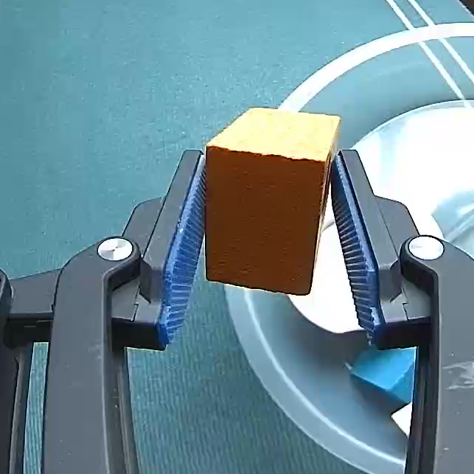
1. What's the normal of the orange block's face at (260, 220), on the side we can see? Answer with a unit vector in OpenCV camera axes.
[-0.26, 0.40, -0.88]
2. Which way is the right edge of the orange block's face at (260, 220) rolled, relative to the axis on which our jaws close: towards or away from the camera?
Towards.
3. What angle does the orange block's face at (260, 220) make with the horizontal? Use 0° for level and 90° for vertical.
47°.
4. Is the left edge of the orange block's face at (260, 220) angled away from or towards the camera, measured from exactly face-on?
Away.
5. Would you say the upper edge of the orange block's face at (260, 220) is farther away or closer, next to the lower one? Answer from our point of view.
Closer.
